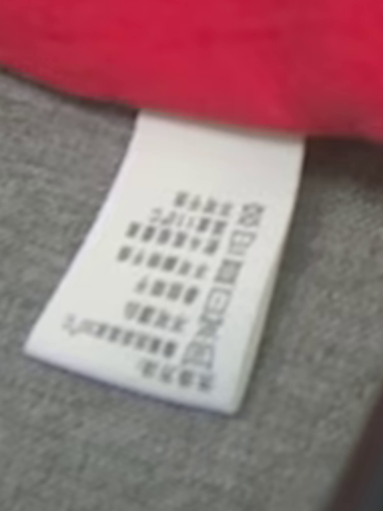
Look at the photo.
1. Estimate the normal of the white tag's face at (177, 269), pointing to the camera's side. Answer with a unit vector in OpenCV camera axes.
[-0.36, -0.22, -0.90]
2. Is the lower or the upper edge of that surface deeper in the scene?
The upper edge.
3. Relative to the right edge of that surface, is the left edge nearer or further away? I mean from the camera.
Further away.
